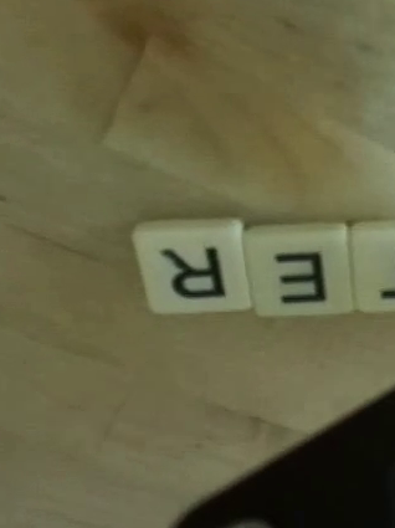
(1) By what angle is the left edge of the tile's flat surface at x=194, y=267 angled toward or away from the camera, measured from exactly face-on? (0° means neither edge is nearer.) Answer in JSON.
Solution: {"direction": "away", "degrees": 12}
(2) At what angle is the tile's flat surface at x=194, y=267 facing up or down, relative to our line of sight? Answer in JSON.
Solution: {"direction": "down", "degrees": 35}
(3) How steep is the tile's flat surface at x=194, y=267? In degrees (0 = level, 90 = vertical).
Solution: 2°
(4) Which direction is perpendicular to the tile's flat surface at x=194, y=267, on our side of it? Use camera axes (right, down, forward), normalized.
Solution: [-0.18, 0.56, -0.81]
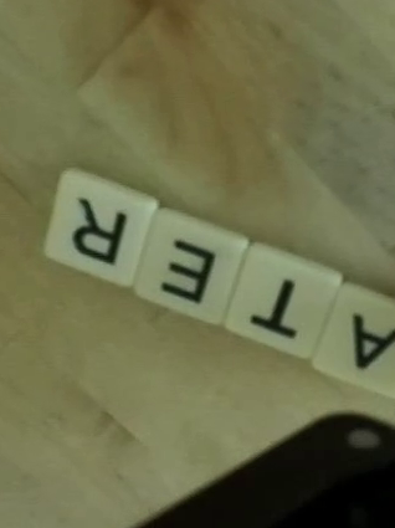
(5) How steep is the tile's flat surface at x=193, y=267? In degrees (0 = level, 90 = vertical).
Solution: 2°
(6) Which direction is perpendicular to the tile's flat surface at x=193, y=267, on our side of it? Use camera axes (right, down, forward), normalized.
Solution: [-0.25, 0.34, -0.91]
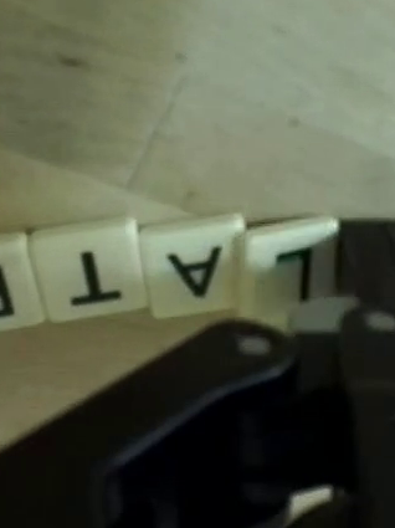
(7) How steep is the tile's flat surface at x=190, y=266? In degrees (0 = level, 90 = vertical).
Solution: 4°
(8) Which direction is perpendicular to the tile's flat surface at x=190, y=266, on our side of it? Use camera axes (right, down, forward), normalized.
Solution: [0.19, 0.58, -0.79]
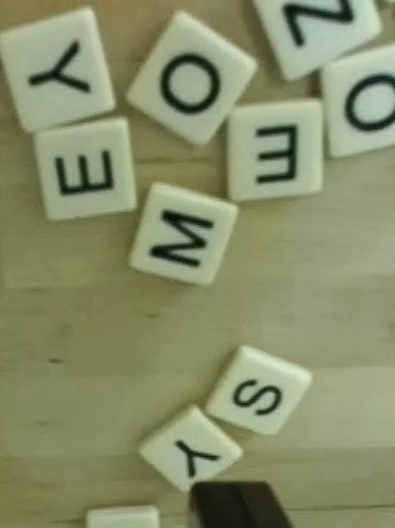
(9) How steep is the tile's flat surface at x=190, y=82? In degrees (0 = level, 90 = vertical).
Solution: 1°
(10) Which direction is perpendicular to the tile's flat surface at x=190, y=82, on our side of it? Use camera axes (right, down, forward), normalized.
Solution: [0.09, 0.38, -0.92]
